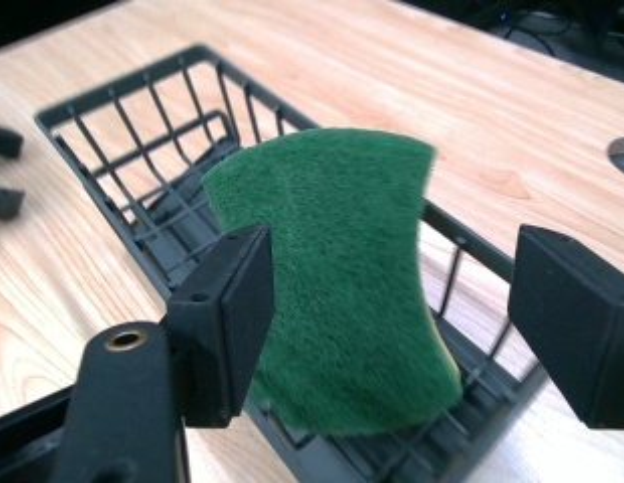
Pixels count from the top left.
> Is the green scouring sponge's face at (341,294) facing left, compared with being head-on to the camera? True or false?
True
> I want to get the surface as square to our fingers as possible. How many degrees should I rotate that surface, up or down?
Turn it down by 14°
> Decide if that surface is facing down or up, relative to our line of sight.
Down
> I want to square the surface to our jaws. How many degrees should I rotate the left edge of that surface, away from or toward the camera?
Turn it toward the camera by 7°
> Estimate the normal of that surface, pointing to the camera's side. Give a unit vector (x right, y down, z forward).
x=-0.22, y=0.07, z=-0.97
